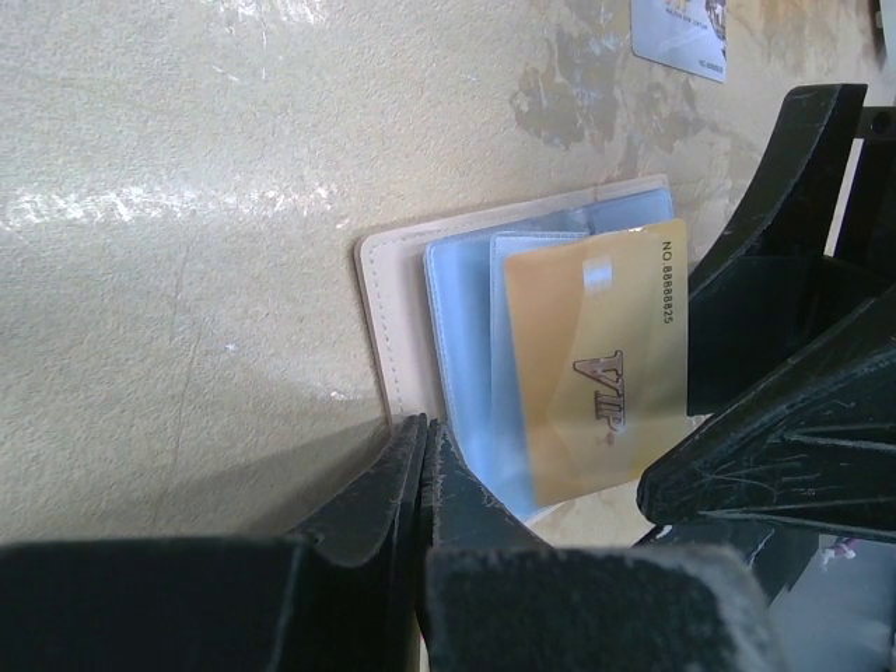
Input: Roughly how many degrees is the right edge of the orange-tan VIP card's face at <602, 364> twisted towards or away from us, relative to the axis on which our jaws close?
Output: away by 7°
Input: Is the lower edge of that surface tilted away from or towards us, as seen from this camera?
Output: away
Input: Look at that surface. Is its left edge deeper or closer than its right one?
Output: closer
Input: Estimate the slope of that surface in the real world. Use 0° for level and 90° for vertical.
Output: 35°
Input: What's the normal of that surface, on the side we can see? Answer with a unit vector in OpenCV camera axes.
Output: [0.13, 0.30, -0.95]
